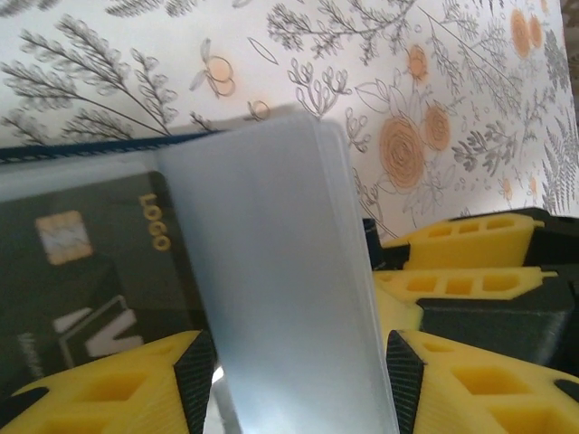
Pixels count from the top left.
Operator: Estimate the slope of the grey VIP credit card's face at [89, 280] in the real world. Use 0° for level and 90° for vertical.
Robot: 4 degrees
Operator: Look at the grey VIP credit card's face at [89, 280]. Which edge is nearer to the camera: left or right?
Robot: left
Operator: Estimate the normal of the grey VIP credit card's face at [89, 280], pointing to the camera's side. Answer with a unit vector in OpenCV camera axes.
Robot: (0.63, -0.09, -0.77)
